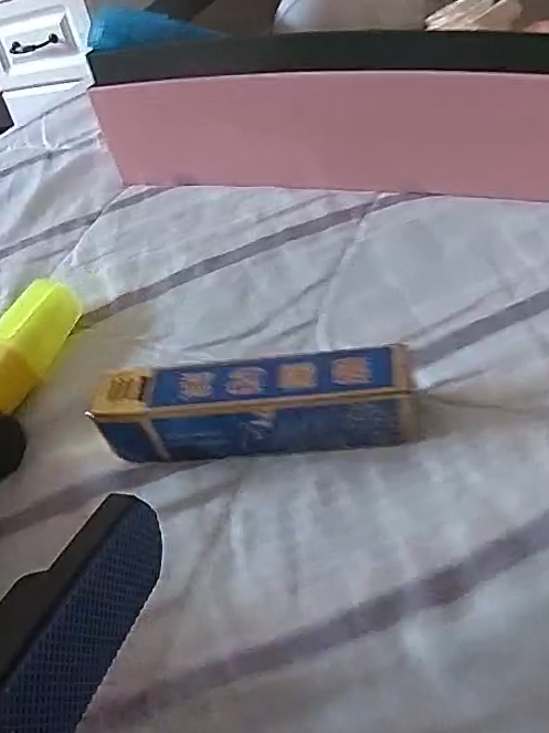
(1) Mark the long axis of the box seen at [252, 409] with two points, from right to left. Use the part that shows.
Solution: [415, 397] and [90, 418]
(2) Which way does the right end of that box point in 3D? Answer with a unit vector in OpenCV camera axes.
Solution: x=0.97, y=-0.08, z=-0.22
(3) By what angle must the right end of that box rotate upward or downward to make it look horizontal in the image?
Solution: turn it down by 4°
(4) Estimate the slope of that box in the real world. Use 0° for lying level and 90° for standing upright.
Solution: 2°
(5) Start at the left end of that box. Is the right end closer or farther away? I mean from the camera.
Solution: closer
